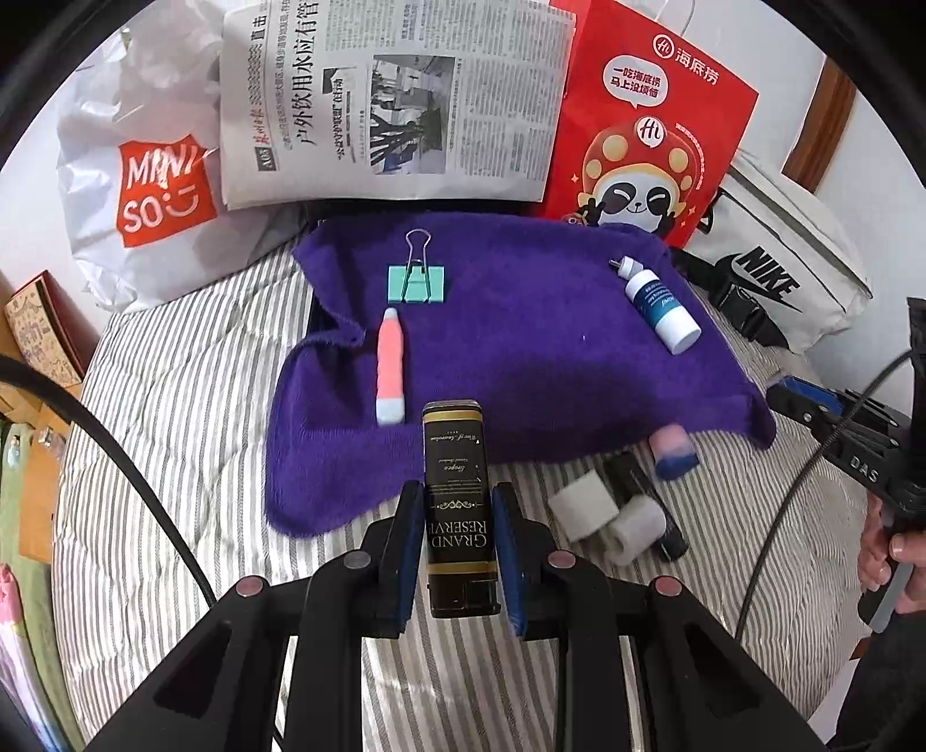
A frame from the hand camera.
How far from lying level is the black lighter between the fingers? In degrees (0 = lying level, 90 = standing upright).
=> 6 deg
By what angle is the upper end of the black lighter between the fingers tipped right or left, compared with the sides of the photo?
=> left by 3 deg
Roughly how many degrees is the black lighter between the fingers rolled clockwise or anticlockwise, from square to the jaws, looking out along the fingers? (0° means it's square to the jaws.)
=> anticlockwise by 4 deg
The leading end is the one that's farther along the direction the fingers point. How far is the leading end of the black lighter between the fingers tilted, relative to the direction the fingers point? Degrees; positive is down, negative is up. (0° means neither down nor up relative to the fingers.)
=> -50
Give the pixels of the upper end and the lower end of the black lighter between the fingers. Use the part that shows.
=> x=451, y=400 and x=462, y=618
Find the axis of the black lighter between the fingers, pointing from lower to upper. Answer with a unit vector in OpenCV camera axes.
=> x=-0.06, y=-0.88, z=0.48
